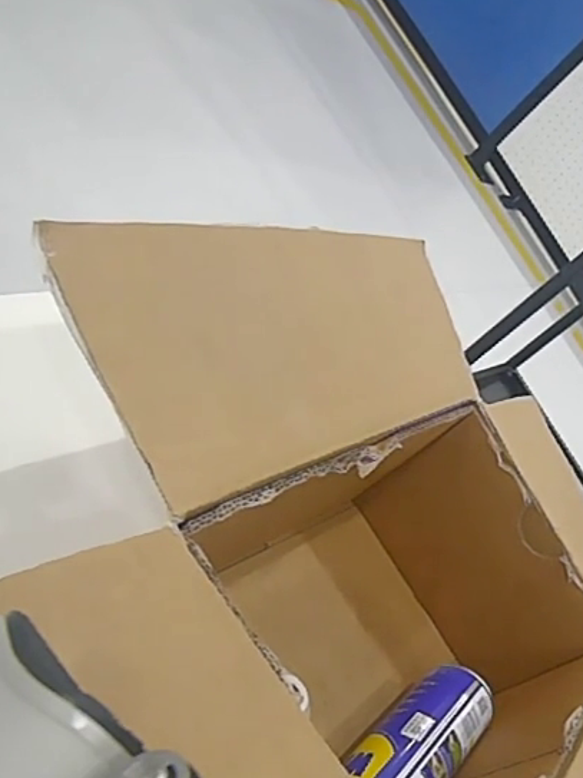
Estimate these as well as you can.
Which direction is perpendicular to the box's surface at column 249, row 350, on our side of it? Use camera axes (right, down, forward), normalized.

[0.69, -0.33, -0.64]

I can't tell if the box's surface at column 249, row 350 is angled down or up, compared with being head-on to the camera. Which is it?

up

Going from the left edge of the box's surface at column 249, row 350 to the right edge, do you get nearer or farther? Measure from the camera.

farther

